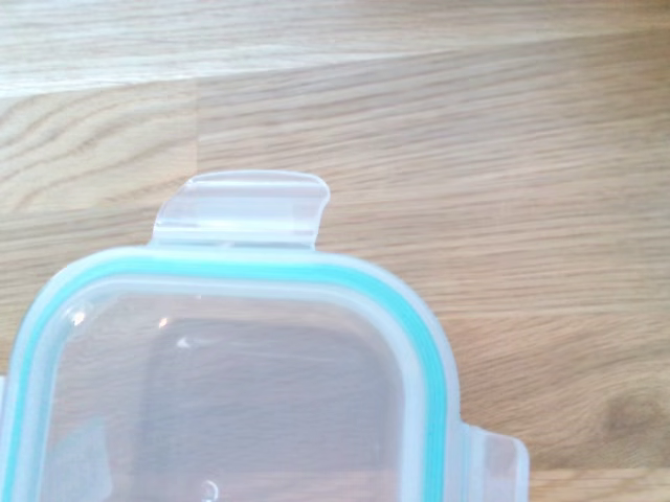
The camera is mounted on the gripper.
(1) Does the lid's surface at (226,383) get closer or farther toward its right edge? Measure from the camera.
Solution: closer
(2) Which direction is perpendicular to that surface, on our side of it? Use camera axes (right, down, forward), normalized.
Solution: (-0.14, -0.14, -0.98)
